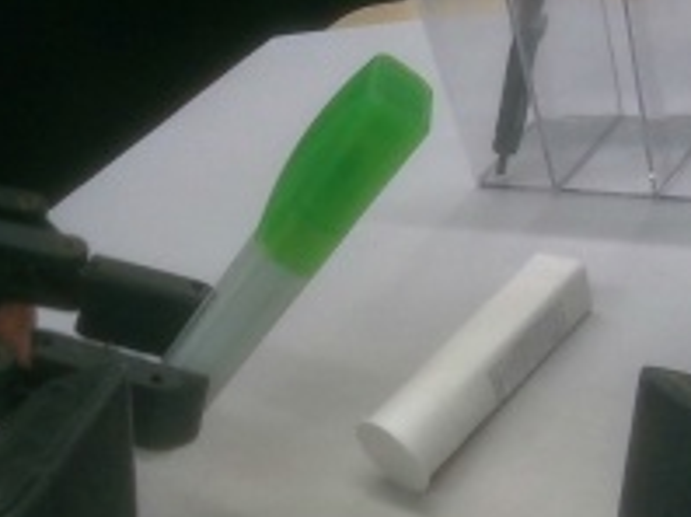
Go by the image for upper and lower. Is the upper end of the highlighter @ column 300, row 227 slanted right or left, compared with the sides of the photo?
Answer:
right
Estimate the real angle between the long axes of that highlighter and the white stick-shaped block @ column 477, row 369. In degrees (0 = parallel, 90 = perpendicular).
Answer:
64 degrees
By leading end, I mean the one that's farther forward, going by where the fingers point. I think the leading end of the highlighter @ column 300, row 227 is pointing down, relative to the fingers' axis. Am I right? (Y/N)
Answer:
Y
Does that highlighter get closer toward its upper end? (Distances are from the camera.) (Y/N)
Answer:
Y
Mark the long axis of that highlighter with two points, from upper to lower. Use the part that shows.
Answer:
column 414, row 70 and column 192, row 374
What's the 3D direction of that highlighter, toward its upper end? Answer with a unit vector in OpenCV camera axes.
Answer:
[0.53, -0.65, -0.54]
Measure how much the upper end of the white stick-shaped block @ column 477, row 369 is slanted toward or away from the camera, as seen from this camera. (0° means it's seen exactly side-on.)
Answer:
away by 33 degrees
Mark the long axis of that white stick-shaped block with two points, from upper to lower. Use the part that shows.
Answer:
column 578, row 261 and column 380, row 472
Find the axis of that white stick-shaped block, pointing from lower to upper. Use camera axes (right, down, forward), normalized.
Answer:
[0.65, -0.56, 0.51]
